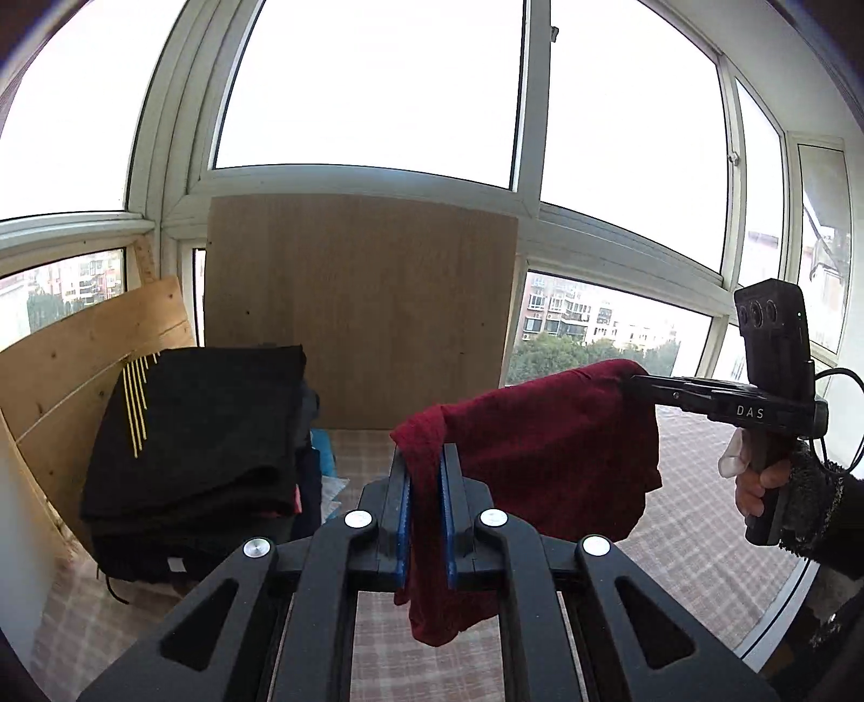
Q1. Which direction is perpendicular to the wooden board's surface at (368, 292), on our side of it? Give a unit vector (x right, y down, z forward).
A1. x=0.24, y=0.24, z=-0.94

